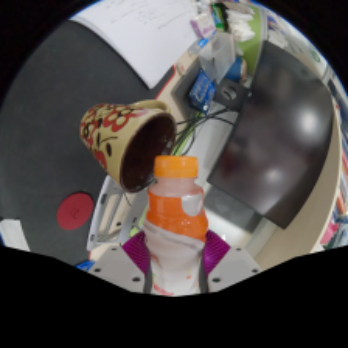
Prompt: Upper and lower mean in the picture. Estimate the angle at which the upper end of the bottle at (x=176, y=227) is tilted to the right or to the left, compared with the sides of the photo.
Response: left by 1°

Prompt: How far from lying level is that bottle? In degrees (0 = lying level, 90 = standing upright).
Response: 28°

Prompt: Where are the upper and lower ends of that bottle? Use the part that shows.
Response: (x=175, y=155) and (x=177, y=295)

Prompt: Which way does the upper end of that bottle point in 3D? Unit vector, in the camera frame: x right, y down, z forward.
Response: x=-0.01, y=-1.00, z=-0.02

